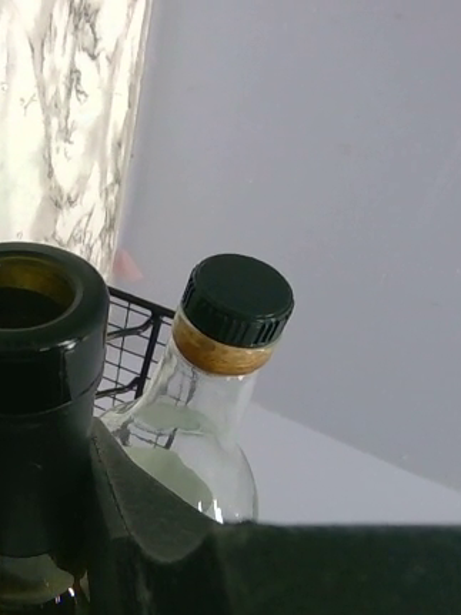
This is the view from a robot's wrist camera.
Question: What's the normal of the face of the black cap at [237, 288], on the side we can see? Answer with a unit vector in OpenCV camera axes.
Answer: x=0.29, y=-0.65, z=-0.70

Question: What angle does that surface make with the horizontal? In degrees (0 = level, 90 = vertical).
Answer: 85 degrees.

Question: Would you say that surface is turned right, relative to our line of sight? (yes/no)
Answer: Yes.

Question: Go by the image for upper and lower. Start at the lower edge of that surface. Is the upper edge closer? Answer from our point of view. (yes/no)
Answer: No.

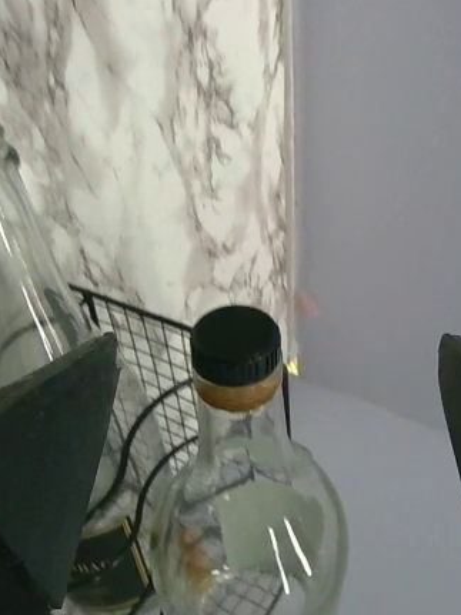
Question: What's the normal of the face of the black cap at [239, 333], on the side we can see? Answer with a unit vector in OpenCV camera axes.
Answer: x=-0.09, y=-0.72, z=-0.69

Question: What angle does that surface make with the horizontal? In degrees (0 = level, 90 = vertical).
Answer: 87 degrees.

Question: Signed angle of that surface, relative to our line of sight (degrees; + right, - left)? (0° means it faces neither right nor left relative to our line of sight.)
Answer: -6

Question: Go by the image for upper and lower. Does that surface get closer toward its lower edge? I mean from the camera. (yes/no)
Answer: Yes.

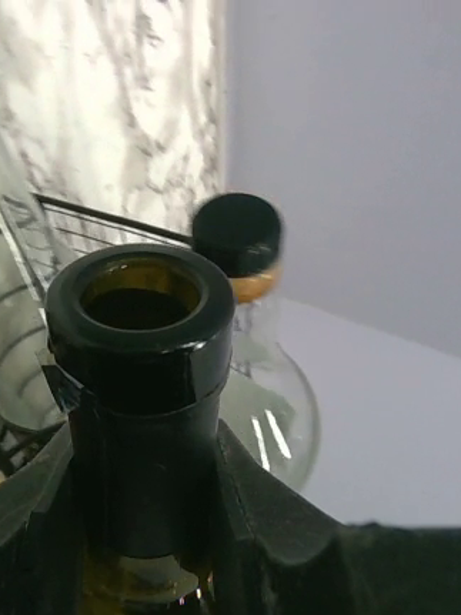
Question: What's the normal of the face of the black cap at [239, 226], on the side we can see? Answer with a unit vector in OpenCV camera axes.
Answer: x=0.02, y=-0.59, z=-0.81

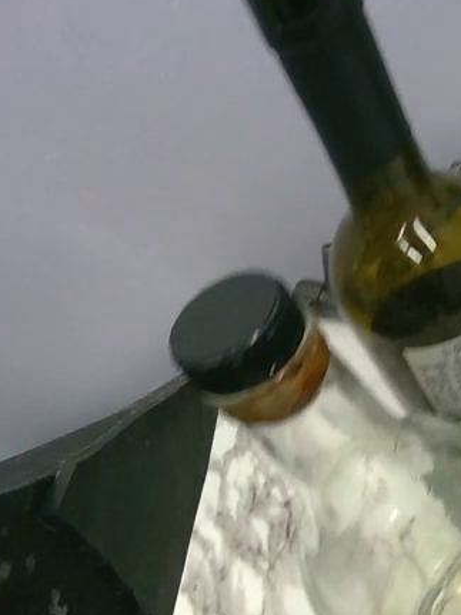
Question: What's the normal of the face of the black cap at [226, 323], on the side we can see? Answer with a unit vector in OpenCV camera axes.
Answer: x=-0.52, y=-0.63, z=-0.58

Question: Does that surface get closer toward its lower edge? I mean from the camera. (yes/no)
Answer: Yes.

